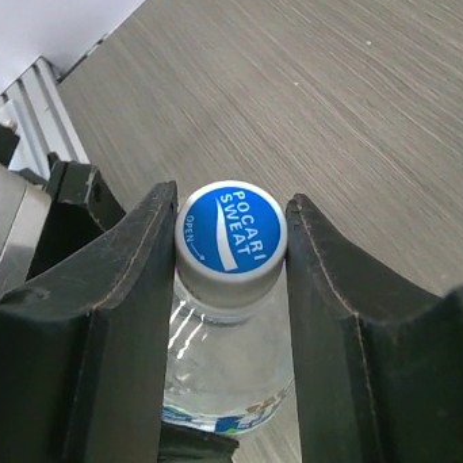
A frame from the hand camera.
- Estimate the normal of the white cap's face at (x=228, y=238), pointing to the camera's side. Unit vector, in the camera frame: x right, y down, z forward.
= [0.07, -0.46, -0.89]
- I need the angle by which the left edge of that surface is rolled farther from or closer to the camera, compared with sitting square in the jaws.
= 4 deg closer
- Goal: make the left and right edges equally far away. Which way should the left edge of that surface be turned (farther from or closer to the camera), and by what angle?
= Turn it 4 deg farther from the camera
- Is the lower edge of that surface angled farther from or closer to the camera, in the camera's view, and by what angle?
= 26 deg closer
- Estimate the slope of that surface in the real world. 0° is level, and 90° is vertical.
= 35 deg
